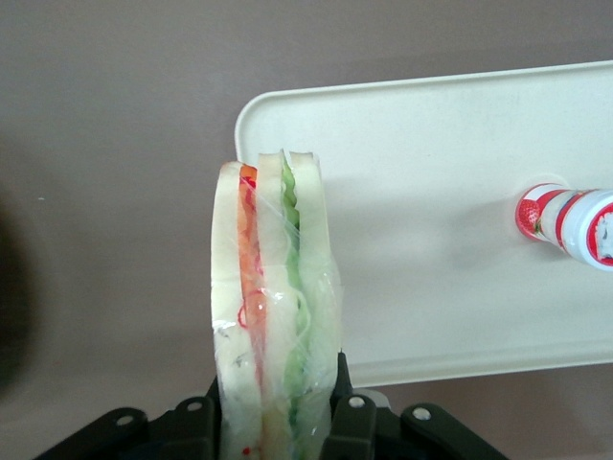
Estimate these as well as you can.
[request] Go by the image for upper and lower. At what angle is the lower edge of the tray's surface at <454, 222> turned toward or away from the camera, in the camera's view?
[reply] away by 12 deg
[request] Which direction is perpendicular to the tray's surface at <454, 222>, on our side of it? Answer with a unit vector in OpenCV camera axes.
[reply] (0.02, 0.21, -0.98)
